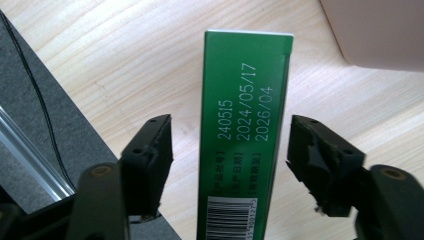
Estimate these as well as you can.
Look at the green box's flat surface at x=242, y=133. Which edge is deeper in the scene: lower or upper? lower
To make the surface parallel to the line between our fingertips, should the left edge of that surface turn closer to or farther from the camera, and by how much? 0°
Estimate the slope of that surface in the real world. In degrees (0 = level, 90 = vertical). 2°
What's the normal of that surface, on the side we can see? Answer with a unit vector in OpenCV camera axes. (0.00, 0.27, -0.96)
